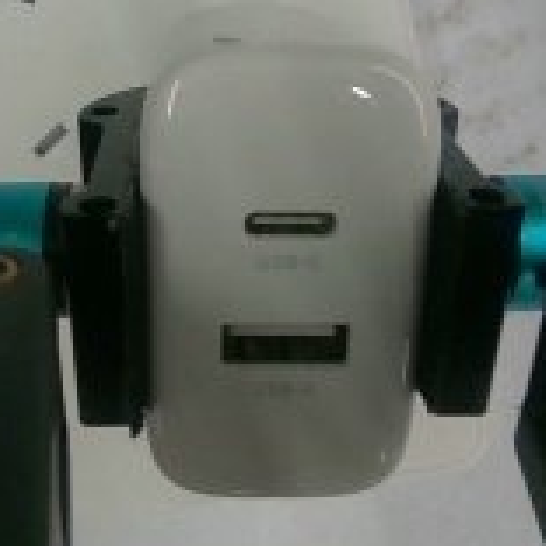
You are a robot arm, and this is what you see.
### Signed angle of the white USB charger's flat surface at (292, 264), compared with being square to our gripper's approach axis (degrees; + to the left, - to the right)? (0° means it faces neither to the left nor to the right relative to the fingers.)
2

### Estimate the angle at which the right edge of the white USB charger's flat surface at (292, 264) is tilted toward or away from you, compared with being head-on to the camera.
5 degrees away

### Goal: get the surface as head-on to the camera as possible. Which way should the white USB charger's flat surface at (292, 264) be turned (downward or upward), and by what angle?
Turn it 20 degrees up

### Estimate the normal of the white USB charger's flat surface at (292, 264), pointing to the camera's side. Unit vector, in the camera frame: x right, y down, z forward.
[0.06, 0.34, -0.94]

